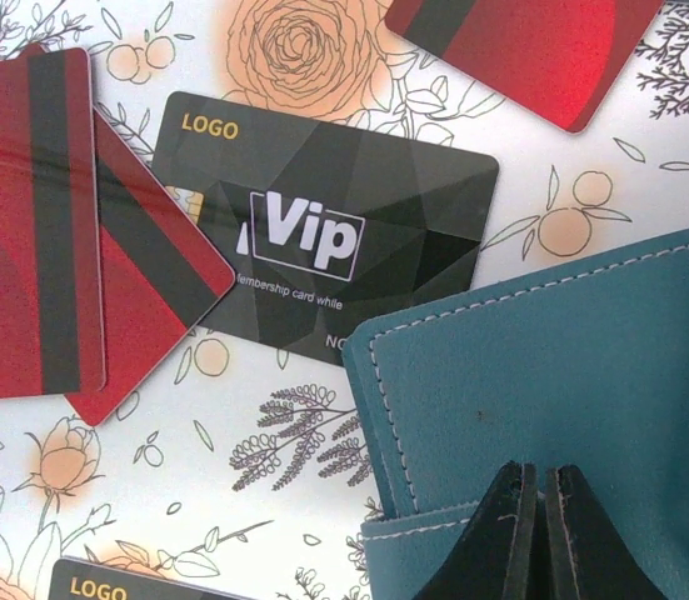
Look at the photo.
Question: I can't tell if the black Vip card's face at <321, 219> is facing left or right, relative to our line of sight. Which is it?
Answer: Left.

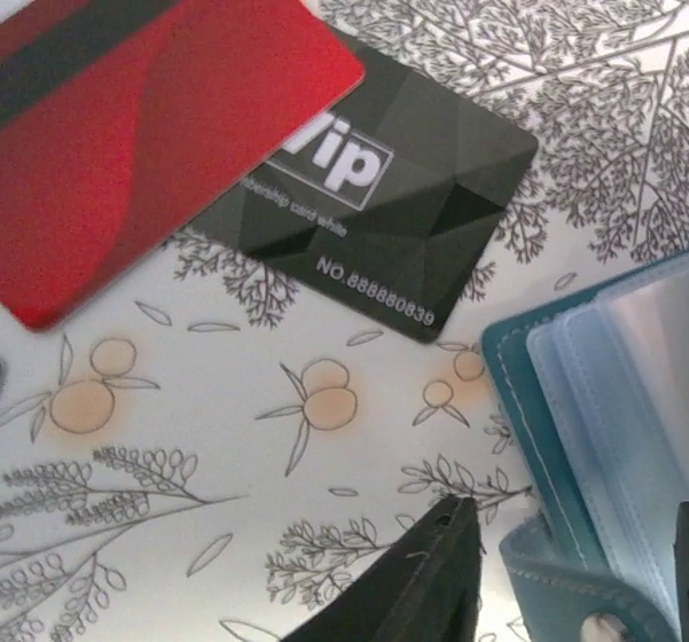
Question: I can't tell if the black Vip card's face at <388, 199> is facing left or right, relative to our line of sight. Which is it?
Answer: Left.

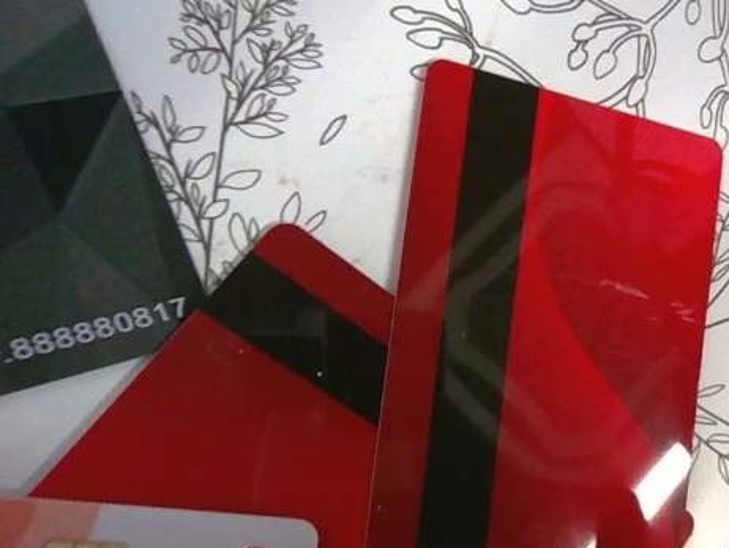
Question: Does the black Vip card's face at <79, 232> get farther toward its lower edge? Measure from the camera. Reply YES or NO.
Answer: NO

